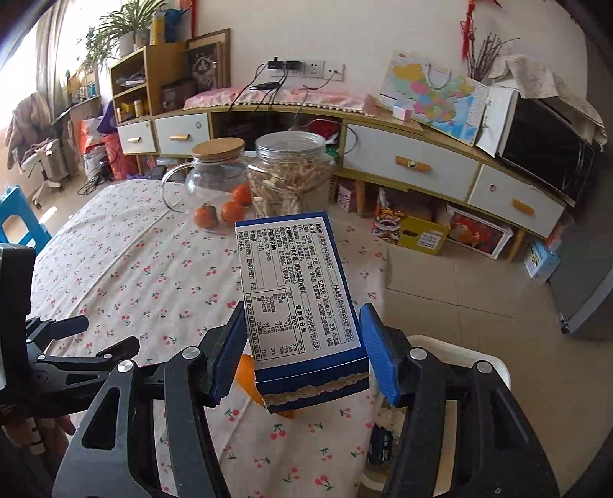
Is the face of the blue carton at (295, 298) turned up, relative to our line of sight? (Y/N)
Y
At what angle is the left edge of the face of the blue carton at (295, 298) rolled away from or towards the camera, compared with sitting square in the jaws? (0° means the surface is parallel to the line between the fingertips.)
Towards by 5 degrees
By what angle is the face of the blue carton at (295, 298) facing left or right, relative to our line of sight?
Right by 3 degrees
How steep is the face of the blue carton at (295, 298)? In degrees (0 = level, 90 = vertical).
15 degrees
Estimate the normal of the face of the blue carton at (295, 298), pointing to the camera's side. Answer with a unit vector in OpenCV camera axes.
x=0.10, y=-0.51, z=-0.86
